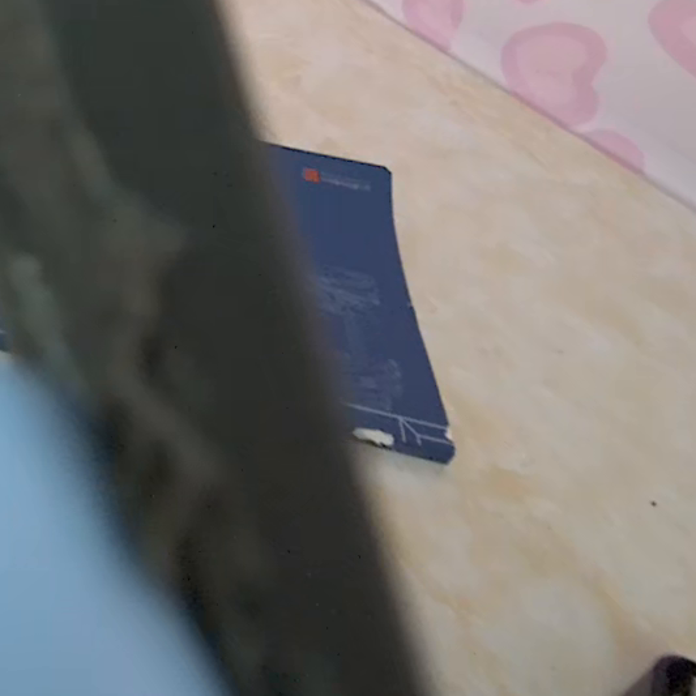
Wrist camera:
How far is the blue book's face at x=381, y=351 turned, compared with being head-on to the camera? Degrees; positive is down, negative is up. -38
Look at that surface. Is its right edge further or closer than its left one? further
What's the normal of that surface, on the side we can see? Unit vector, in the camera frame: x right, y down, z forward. [0.38, -0.57, -0.73]
